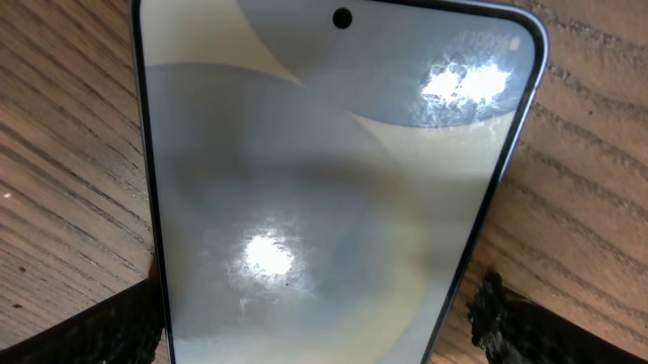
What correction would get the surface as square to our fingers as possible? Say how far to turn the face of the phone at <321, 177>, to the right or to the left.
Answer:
0 deg
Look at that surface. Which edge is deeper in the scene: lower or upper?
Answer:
lower
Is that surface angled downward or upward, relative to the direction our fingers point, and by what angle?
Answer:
up by 1 deg
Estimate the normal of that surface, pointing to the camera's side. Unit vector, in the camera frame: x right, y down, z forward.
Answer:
x=-0.01, y=0.42, z=-0.91
